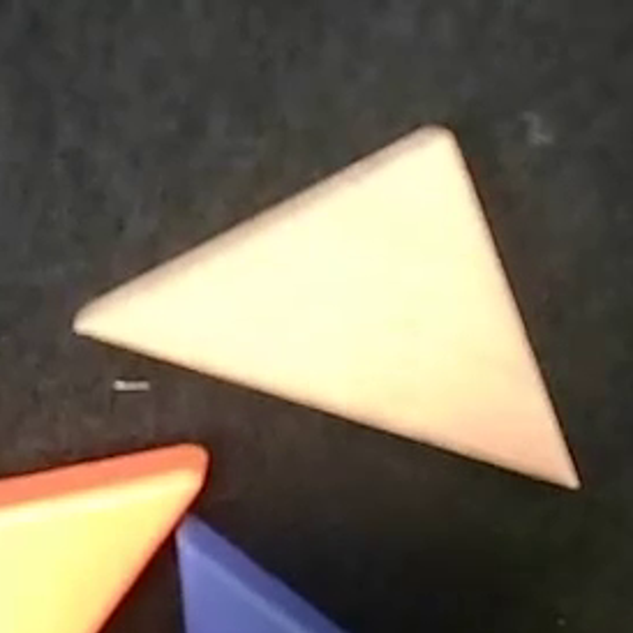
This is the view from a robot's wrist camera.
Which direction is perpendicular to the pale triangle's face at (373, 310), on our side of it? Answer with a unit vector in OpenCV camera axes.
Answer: (0.05, 0.27, -0.96)
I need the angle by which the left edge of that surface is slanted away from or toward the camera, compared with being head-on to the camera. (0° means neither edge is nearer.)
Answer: Toward by 6 deg.
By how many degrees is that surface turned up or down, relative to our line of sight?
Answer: Down by 16 deg.
